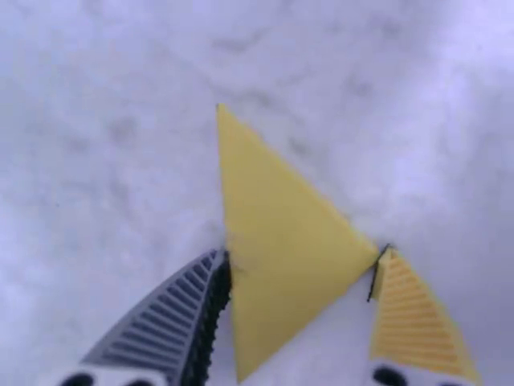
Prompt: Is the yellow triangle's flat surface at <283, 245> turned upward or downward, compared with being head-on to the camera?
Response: Downward.

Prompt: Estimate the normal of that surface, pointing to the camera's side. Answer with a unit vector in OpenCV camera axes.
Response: (-0.05, 0.29, -0.96)

